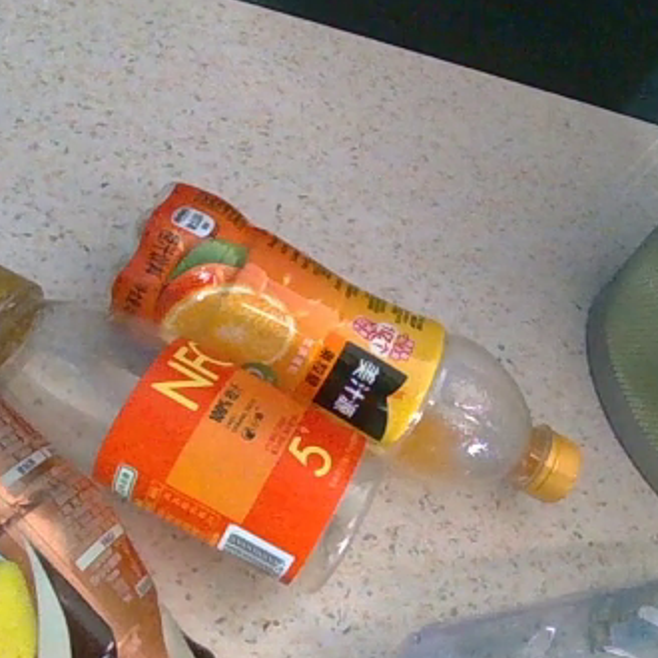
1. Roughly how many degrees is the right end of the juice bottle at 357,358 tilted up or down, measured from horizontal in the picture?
down by 29°
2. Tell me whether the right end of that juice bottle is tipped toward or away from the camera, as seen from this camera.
away
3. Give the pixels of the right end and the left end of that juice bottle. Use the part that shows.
575,480 and 136,234
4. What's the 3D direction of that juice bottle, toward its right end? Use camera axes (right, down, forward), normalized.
(0.86, 0.49, 0.16)
